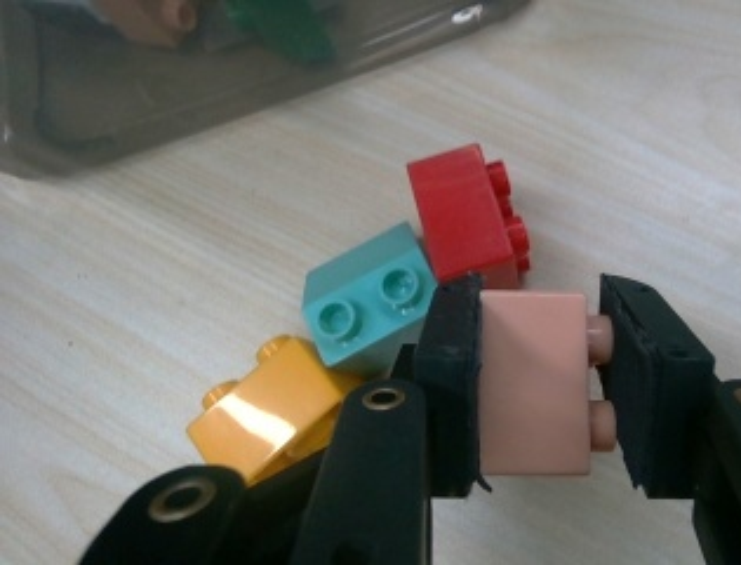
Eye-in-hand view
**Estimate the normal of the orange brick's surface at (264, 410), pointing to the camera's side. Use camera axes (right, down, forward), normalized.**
x=-0.28, y=-0.27, z=-0.92

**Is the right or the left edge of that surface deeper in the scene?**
The left edge

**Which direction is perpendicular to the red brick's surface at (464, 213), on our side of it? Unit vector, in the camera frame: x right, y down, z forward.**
x=-0.28, y=-0.27, z=-0.92

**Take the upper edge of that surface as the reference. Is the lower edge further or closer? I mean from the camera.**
Closer

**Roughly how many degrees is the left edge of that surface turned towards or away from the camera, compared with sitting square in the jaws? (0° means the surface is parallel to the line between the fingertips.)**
3 degrees away from the camera

